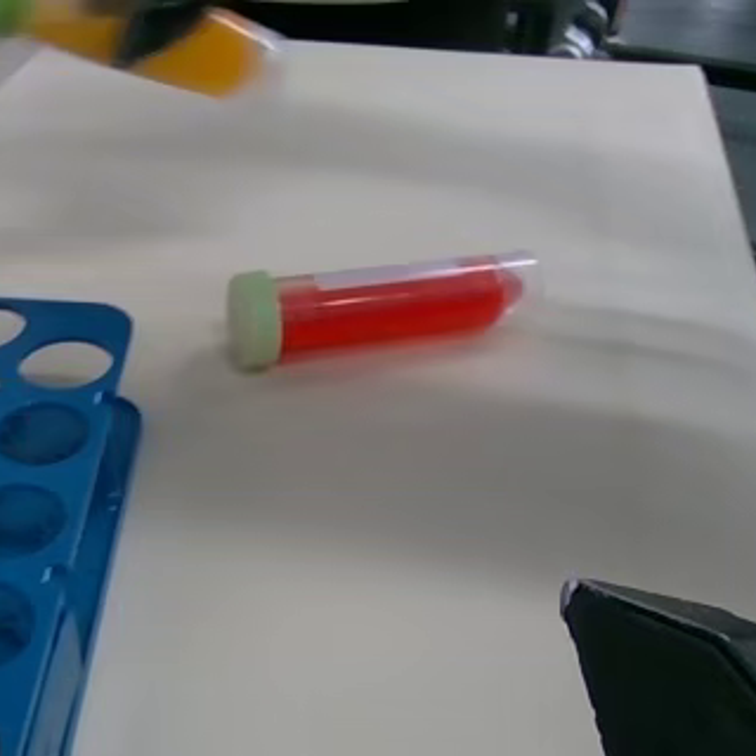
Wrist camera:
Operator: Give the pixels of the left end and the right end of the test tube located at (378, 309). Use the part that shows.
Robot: (229, 323) and (536, 294)
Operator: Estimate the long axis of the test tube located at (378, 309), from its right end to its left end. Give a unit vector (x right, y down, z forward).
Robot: [-0.93, 0.08, -0.35]
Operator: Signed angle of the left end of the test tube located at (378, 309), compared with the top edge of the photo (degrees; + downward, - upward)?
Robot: 5
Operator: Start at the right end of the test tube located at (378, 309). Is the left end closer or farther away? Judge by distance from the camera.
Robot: Closer
